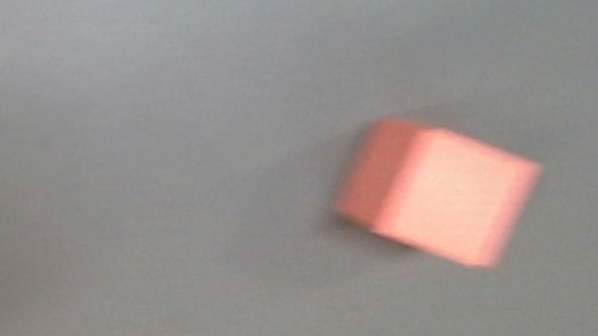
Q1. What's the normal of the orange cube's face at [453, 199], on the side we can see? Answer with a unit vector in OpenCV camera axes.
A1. [0.31, 0.15, -0.94]

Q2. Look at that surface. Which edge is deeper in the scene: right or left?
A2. right

